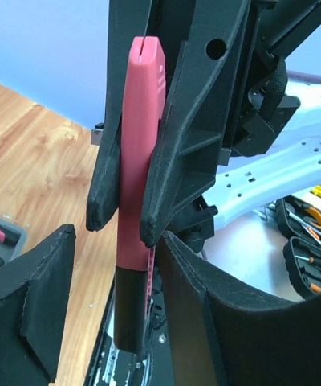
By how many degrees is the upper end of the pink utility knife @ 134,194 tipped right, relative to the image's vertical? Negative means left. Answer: 3
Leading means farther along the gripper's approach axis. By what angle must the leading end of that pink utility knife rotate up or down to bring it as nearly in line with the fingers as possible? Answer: Turn it down by 68°
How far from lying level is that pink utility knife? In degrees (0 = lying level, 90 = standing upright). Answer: 61°
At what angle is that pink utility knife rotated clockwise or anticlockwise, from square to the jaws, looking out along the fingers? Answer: 0°
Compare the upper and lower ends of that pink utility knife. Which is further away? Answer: The lower end
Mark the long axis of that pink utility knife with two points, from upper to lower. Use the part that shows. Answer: 142,36 and 126,351
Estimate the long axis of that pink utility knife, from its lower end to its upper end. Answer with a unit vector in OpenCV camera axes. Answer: (0.08, -0.89, -0.45)
